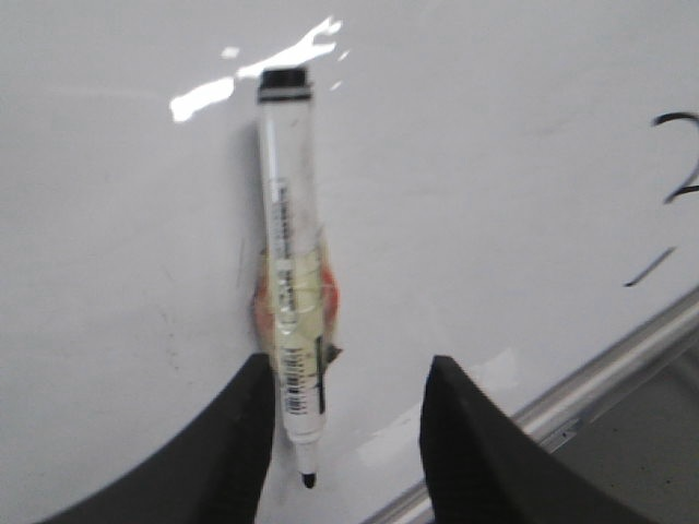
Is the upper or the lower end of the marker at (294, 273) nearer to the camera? Upper.
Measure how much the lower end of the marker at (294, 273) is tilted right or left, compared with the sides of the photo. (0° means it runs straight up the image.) 3° right.
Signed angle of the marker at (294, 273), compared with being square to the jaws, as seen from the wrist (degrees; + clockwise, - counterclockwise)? -4
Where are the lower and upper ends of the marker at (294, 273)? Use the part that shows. (307, 487) and (281, 68)
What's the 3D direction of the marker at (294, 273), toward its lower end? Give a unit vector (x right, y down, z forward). (0.02, 0.93, 0.36)
